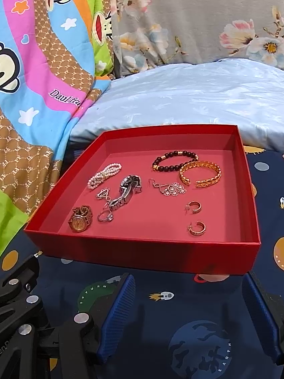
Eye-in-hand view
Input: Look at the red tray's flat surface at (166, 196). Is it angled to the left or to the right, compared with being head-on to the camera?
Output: Left.
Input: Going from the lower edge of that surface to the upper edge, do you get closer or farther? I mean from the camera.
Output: Farther.
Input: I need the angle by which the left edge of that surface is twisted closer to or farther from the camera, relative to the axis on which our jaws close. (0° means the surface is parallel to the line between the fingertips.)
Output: 4 degrees farther.
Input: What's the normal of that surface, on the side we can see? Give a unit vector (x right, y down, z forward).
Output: [-0.21, -0.77, -0.60]
